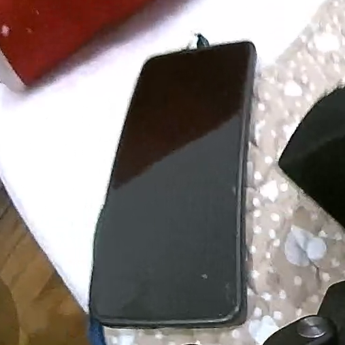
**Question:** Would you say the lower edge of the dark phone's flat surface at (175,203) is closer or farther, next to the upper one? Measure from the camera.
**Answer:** closer

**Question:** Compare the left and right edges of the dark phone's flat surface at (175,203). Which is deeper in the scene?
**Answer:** left

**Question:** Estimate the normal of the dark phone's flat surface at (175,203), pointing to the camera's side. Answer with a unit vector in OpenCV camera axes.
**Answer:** (-0.40, -0.53, -0.75)

